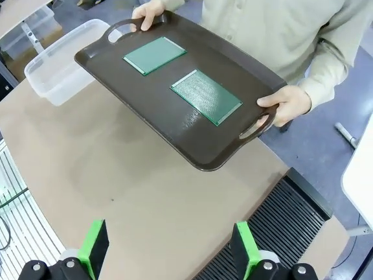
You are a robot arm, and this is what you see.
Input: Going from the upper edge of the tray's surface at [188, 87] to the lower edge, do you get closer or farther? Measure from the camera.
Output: closer
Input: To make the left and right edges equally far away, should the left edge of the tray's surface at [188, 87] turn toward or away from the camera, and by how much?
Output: turn it away from the camera by 8 degrees
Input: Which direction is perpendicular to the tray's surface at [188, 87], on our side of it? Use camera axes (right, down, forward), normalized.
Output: (0.10, -0.48, -0.87)
